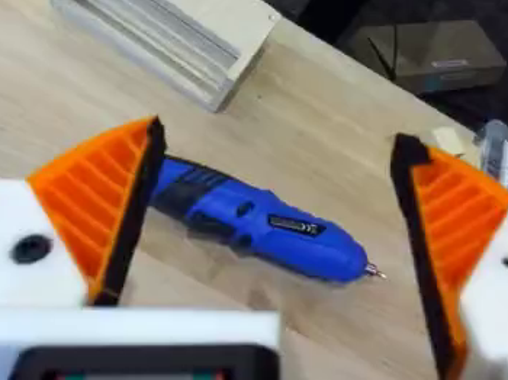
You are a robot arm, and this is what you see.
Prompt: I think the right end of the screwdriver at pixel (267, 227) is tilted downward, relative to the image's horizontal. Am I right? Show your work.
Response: Ends: right (383, 278); left (155, 178)
Result: Yes.

